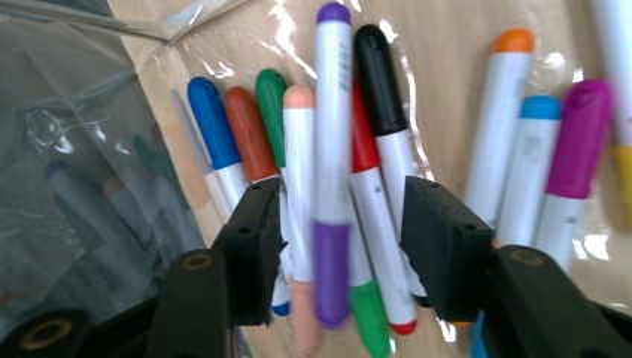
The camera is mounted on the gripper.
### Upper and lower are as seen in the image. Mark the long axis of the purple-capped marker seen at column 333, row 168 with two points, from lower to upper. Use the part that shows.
column 329, row 328 and column 336, row 3

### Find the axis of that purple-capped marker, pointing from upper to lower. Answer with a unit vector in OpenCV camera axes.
(-0.01, 0.99, 0.12)

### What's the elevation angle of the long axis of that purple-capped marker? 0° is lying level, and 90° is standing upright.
7 degrees

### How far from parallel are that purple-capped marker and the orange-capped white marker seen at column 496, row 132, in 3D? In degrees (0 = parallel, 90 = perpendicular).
9 degrees

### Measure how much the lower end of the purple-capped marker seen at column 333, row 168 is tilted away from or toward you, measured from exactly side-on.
6 degrees away from me

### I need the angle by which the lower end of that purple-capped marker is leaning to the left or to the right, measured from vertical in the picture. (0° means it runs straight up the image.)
1 degree to the left

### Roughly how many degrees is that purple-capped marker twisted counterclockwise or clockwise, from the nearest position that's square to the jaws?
0 degrees

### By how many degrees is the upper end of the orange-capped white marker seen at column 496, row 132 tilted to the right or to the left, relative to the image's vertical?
13 degrees to the right

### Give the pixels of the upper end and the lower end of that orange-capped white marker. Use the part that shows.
column 519, row 28 and column 476, row 223

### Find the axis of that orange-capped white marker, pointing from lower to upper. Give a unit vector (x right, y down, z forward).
(0.08, -0.96, -0.26)

